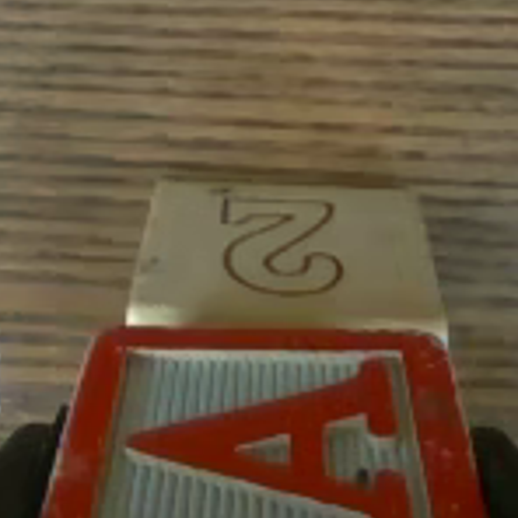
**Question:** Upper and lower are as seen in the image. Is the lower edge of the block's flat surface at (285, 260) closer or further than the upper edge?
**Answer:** closer

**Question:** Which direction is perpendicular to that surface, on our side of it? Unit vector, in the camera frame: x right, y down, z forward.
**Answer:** x=0.03, y=-0.90, z=-0.44

